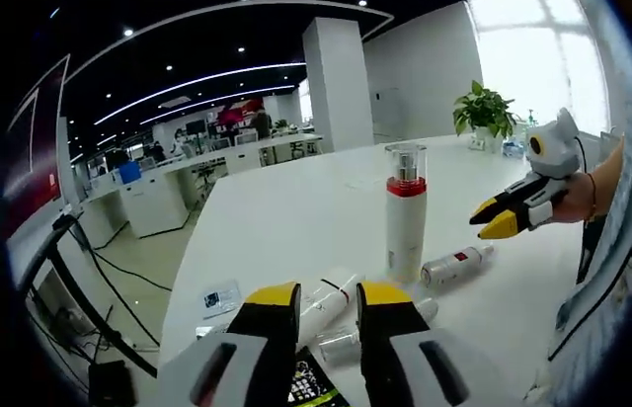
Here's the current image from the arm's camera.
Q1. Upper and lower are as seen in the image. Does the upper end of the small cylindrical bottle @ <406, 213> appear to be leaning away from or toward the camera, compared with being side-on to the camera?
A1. Toward the camera

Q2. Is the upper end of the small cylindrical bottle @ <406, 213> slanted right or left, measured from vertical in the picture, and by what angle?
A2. 0°

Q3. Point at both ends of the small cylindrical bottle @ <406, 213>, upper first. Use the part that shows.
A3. <403, 143> and <402, 283>

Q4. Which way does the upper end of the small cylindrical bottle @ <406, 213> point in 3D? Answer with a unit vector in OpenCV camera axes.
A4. [-0.14, -0.94, -0.32]

